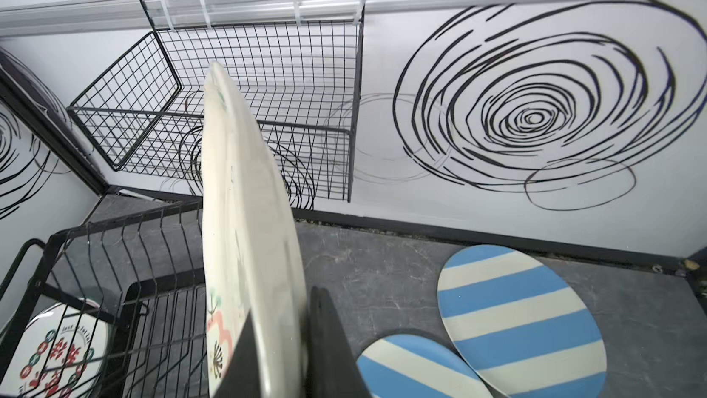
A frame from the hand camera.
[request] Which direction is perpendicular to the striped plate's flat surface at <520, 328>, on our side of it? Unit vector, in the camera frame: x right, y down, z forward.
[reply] [0.01, -0.55, -0.84]
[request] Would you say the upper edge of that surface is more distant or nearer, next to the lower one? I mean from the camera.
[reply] more distant
